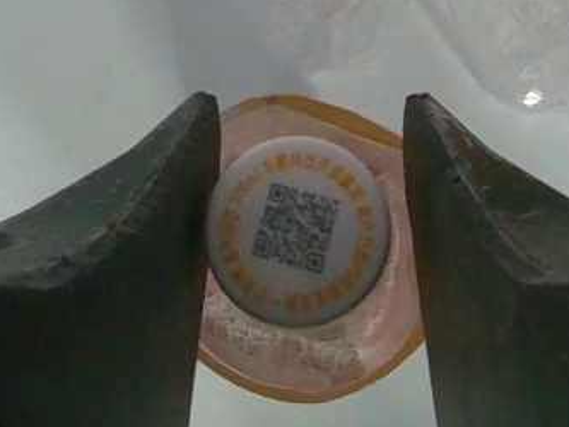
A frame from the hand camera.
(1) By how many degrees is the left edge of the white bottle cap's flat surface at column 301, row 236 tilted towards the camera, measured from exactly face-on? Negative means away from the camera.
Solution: -6
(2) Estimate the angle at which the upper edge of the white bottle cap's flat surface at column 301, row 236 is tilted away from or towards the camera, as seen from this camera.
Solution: away from the camera by 3°
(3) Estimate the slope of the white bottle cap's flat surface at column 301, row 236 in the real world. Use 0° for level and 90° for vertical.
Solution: 4°
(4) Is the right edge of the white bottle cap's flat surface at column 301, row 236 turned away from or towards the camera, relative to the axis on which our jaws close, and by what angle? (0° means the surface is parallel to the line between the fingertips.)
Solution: towards the camera by 4°
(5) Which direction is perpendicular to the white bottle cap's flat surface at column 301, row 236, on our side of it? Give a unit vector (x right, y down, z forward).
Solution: (-0.12, -0.09, -0.99)
